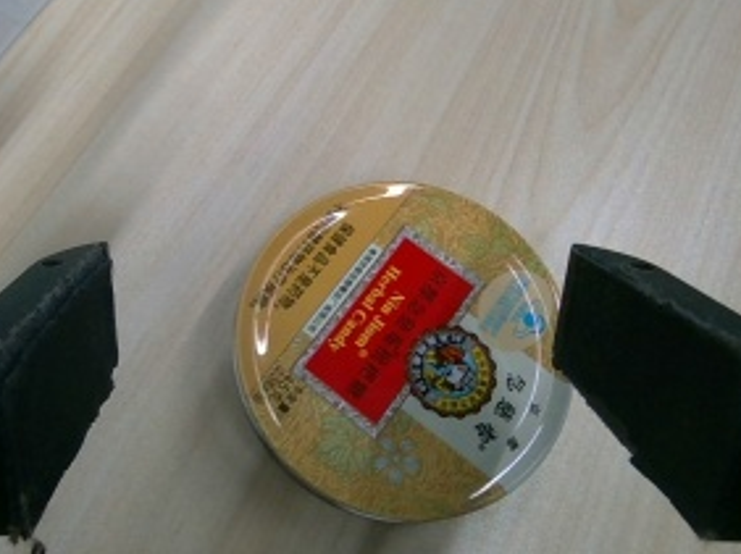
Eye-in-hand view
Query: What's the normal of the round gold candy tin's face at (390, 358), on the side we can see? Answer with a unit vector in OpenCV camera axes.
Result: [0.14, -0.29, -0.95]
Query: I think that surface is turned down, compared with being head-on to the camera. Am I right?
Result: no
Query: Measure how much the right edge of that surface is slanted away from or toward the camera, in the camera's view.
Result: away from the camera by 10°
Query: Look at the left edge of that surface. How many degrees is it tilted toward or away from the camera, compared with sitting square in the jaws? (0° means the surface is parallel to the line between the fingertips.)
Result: 0°
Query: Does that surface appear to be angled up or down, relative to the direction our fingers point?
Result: up
